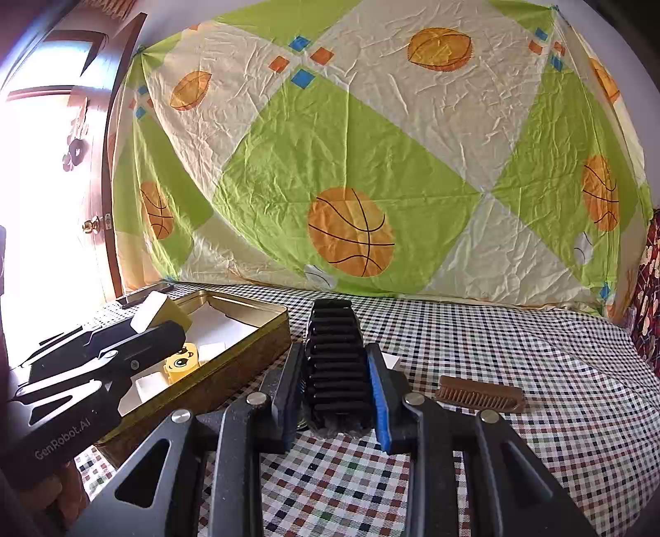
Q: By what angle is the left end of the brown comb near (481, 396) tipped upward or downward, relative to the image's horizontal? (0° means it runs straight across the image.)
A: up by 8 degrees
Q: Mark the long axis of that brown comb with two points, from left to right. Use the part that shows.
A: (436, 388) and (525, 401)
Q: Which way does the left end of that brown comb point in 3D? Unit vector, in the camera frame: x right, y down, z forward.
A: x=-0.88, y=-0.09, z=0.47
